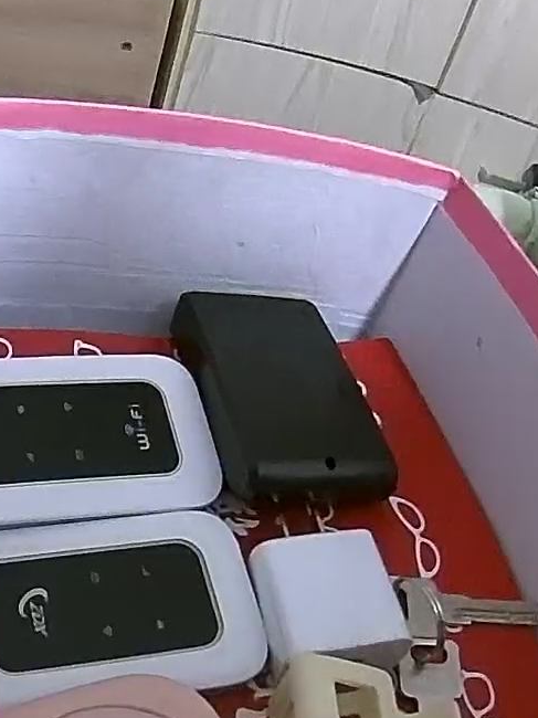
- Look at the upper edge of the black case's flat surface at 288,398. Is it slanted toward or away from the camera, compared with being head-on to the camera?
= away
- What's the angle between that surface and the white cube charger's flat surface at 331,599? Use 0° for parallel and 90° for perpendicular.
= 8 deg
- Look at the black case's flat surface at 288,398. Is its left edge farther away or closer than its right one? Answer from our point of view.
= closer
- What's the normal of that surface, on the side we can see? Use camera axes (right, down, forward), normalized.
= x=0.34, y=-0.70, z=-0.63
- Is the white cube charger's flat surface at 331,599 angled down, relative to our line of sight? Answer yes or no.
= no
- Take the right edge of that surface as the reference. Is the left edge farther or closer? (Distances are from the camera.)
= closer
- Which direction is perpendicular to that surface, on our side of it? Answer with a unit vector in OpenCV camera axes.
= x=0.21, y=-0.75, z=-0.62
